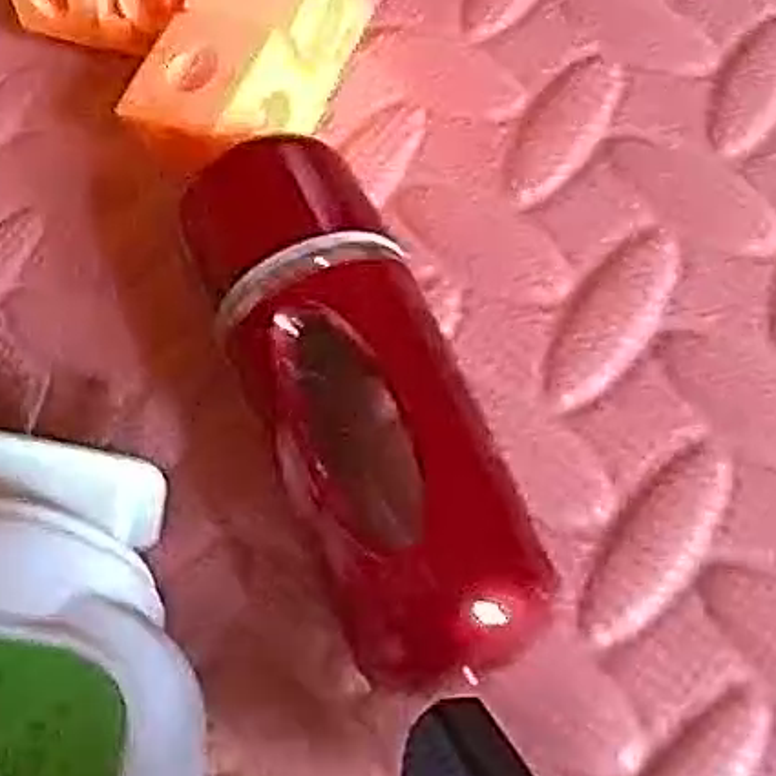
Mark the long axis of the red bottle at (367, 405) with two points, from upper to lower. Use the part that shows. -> (241, 143) and (482, 671)
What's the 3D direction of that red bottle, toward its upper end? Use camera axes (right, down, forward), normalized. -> [-0.41, -0.85, 0.33]
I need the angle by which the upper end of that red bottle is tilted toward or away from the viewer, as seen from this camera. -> Away by 20 deg.
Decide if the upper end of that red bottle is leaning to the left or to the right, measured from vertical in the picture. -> Left.
